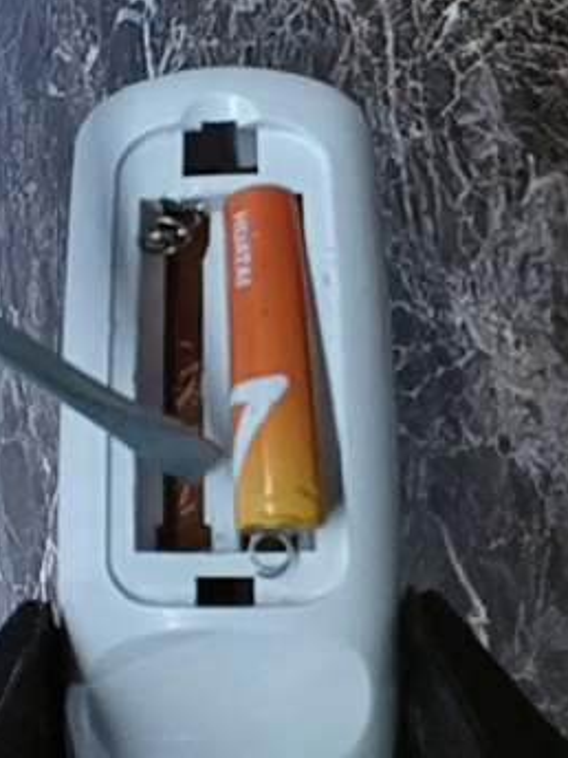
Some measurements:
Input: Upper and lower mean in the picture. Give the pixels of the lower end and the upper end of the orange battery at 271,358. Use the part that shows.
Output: 283,529 and 258,186
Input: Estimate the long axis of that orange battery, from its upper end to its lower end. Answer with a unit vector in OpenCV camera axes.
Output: x=0.07, y=0.97, z=-0.23
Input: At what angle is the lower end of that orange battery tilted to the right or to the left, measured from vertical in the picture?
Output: to the right by 4 degrees
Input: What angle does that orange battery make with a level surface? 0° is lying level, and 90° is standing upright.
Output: 10 degrees
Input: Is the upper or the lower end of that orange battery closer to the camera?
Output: the lower end
